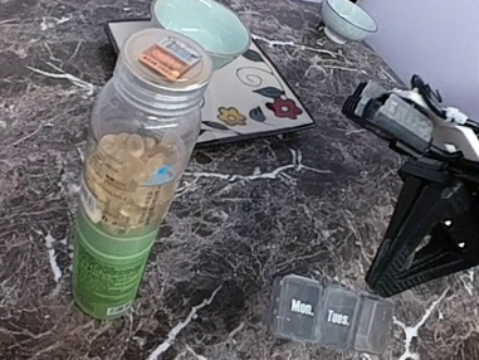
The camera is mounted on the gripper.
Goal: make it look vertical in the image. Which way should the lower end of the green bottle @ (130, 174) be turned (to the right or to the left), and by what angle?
turn it to the right by 17°

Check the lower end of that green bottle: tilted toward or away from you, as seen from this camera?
away from me

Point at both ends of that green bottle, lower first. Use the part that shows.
(96, 318) and (182, 35)

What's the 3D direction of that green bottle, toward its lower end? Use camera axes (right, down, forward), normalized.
x=-0.39, y=0.66, z=0.64

